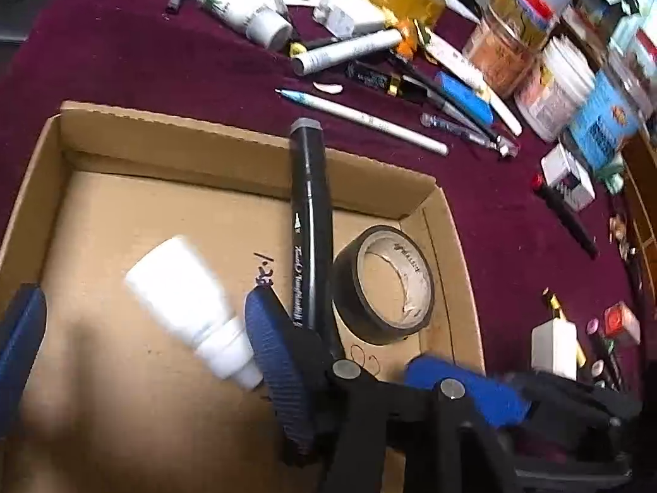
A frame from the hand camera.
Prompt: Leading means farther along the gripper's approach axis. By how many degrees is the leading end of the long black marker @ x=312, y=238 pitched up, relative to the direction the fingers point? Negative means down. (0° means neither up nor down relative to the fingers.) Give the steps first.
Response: Ends: upper x=302, y=118; lower x=312, y=359
Axis, lower to upper (right, down, forward): x=-0.06, y=-0.99, z=0.16
Fingers: x=-0.44, y=-0.40, z=0.81
Result: 57

